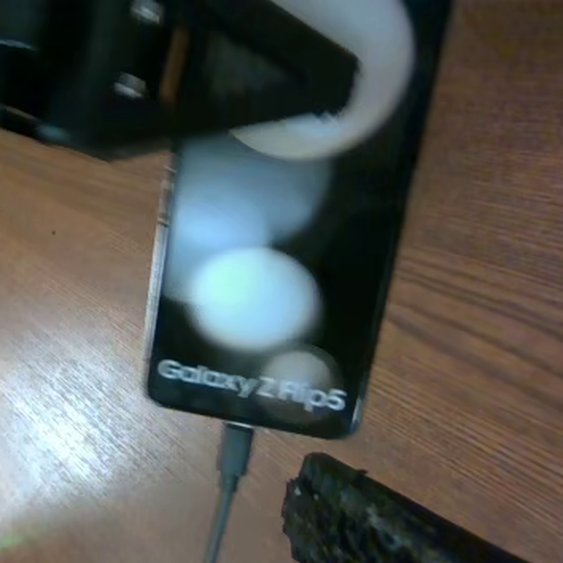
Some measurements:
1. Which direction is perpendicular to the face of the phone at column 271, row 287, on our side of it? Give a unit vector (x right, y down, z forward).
[0.17, 0.11, -0.98]
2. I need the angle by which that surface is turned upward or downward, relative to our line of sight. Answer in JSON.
{"direction": "down", "degrees": 7}
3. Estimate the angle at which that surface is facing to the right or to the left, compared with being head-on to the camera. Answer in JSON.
{"direction": "right", "degrees": 9}
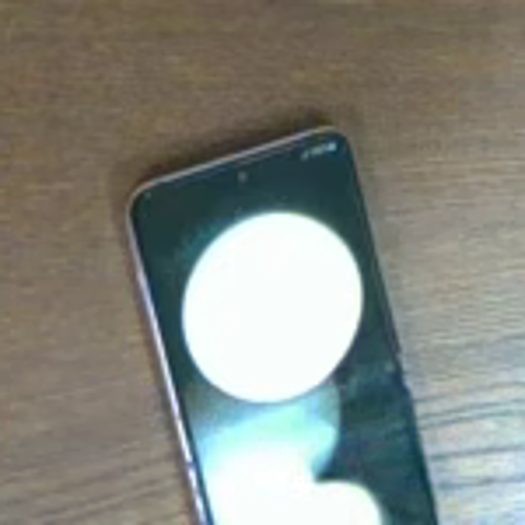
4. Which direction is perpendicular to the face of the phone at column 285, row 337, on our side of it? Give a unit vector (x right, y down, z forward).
[0.26, 0.19, -0.95]
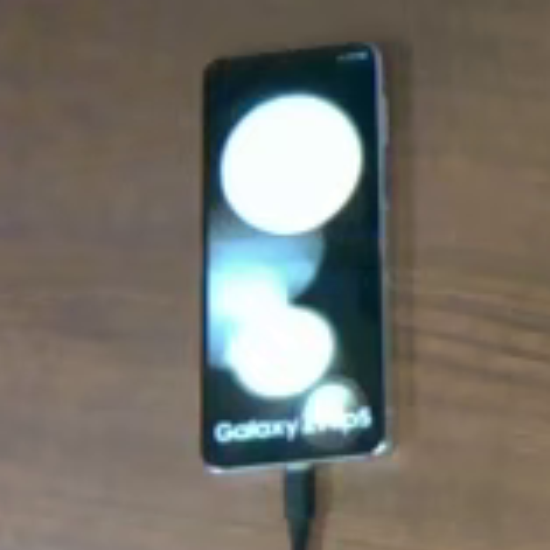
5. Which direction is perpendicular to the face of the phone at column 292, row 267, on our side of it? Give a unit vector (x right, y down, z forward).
[-0.51, -0.26, -0.82]
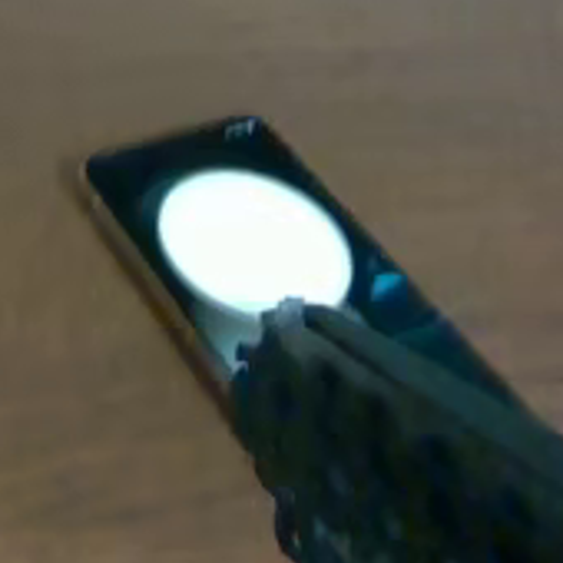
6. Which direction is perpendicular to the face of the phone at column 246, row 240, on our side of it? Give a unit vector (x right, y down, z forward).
[0.28, -0.60, -0.75]
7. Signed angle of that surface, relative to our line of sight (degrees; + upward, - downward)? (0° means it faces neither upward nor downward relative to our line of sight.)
40
